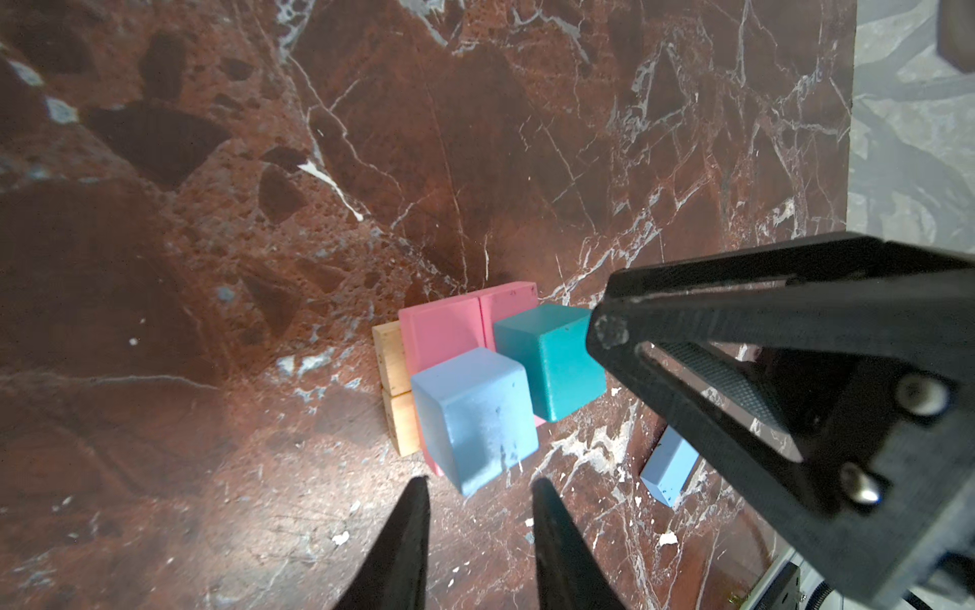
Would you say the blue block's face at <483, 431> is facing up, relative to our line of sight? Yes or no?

no

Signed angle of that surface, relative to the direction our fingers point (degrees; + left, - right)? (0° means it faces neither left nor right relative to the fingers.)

-31

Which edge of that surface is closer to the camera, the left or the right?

left

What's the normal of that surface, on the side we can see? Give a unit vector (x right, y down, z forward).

[0.51, 0.08, -0.86]

